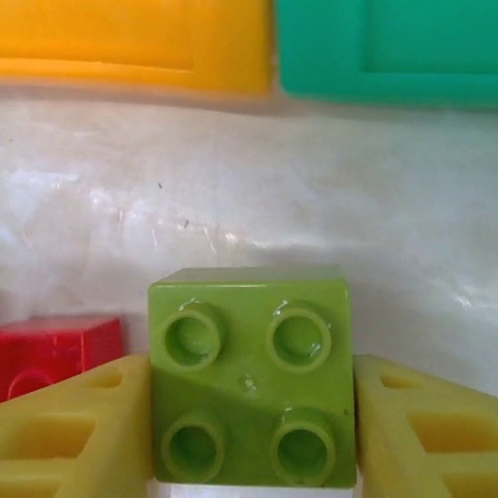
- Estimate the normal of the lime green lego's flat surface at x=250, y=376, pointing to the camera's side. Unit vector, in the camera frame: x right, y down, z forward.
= (-0.14, 0.05, -0.99)
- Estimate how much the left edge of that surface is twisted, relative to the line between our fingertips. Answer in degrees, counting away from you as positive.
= 9
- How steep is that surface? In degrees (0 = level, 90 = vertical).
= 3°.
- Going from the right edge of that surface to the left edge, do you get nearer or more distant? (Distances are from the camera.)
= More distant.
